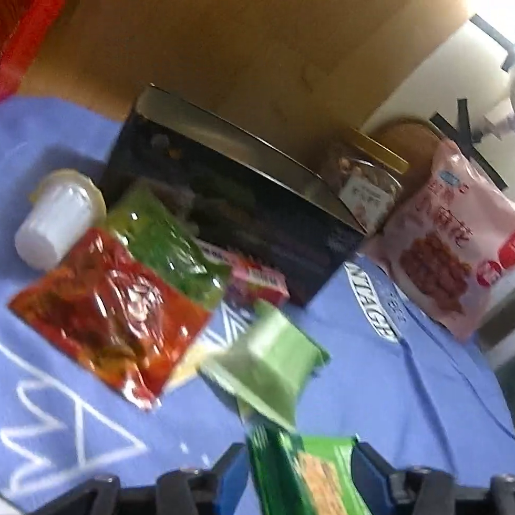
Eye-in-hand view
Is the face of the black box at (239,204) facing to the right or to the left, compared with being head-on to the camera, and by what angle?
Right by 11 degrees
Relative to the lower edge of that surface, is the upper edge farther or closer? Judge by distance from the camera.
Closer
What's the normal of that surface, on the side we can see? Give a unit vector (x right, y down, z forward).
(0.21, 0.54, -0.82)
